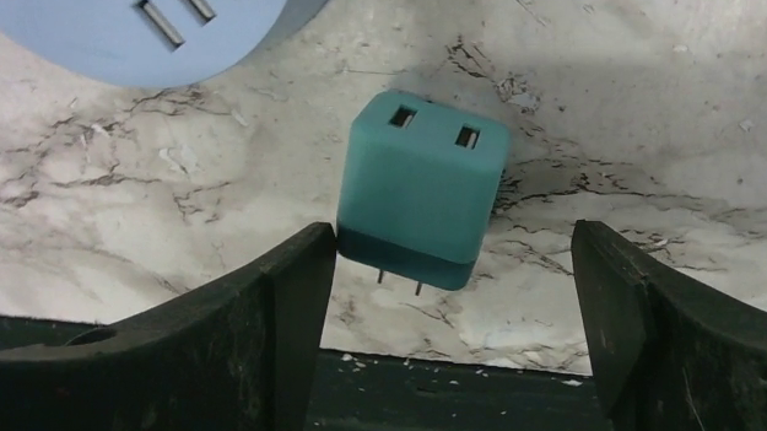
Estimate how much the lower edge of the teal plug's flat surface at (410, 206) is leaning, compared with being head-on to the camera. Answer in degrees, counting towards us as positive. -31
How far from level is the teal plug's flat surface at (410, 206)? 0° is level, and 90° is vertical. 5 degrees
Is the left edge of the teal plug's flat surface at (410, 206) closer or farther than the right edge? farther
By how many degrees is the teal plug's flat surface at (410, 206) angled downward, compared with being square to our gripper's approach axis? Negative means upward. -24
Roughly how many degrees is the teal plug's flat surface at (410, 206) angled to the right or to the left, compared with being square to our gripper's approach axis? left by 9 degrees
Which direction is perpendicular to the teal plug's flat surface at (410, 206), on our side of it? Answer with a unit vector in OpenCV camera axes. (-0.28, 0.51, -0.81)
